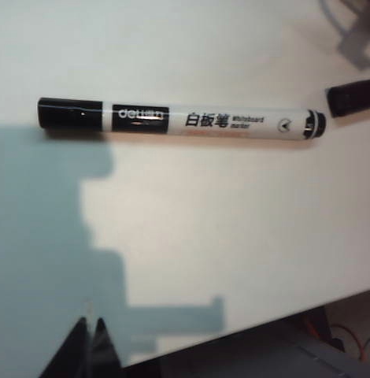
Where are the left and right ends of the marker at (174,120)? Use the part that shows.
(38,113) and (325,127)
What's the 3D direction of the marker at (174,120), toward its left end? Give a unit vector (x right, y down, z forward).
x=-0.97, y=-0.04, z=-0.22
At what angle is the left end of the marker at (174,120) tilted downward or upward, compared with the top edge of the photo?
3° upward
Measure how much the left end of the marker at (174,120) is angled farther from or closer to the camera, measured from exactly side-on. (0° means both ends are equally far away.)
12° closer to the camera
